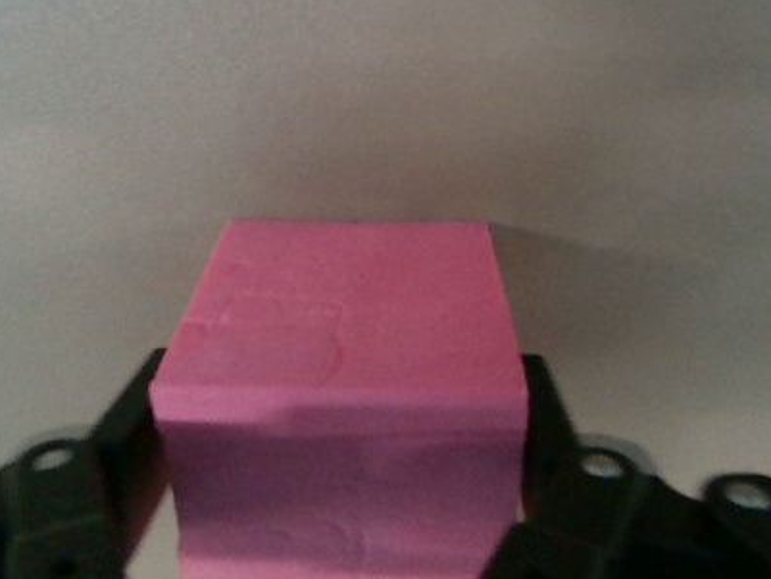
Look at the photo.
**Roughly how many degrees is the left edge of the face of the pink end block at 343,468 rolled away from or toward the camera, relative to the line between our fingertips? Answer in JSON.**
{"direction": "away", "degrees": 1}

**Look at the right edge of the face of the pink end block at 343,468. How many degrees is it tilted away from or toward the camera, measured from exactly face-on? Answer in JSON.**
{"direction": "toward", "degrees": 5}

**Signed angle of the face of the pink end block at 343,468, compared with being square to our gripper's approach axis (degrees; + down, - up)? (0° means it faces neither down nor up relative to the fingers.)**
13

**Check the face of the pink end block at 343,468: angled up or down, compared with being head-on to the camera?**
down

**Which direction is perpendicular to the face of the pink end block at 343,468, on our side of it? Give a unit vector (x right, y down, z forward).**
[-0.02, 0.51, -0.86]

